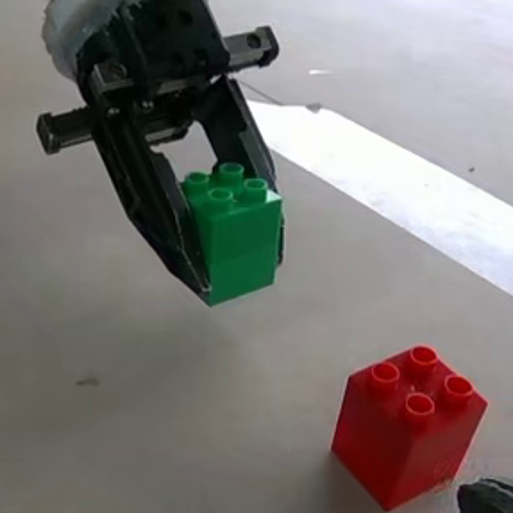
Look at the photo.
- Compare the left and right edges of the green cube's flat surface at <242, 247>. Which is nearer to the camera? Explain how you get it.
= Normal (right, down, forward): x=0.50, y=0.42, z=-0.75
Result: left
